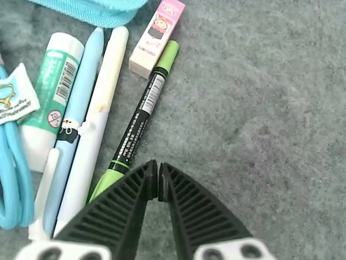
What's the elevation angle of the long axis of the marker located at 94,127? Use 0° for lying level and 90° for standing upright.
2 degrees
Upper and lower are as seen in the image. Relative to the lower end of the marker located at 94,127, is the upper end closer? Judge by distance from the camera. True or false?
false
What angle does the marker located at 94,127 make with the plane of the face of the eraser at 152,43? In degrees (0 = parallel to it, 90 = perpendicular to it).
1 degree
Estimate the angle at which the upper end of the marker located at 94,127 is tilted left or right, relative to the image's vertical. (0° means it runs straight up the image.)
right by 15 degrees
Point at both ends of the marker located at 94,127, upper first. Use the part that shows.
122,25 and 63,237
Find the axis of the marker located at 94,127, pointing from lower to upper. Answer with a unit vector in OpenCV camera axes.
x=0.18, y=-0.95, z=0.26
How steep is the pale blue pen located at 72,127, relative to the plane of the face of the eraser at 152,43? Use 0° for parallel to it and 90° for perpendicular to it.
1 degree
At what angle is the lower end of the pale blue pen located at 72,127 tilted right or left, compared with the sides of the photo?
left by 15 degrees
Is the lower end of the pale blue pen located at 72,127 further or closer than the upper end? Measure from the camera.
closer
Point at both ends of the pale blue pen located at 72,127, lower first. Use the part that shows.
43,236 and 99,27
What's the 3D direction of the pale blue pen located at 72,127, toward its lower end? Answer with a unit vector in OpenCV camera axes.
x=-0.13, y=0.95, z=-0.29
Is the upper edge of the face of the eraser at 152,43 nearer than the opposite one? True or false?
false
